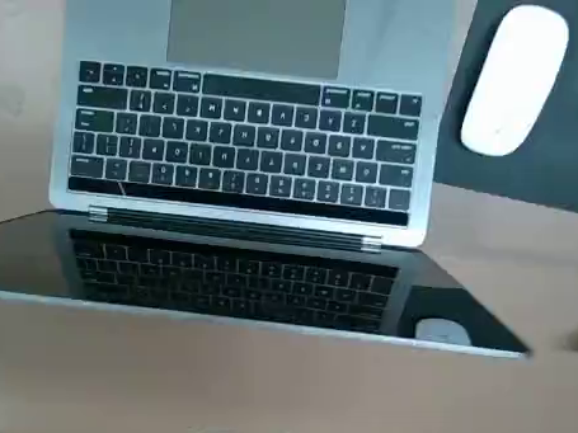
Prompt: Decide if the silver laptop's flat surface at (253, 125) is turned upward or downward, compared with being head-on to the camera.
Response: Upward

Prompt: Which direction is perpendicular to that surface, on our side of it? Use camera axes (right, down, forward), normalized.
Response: (-0.01, -0.11, -0.99)

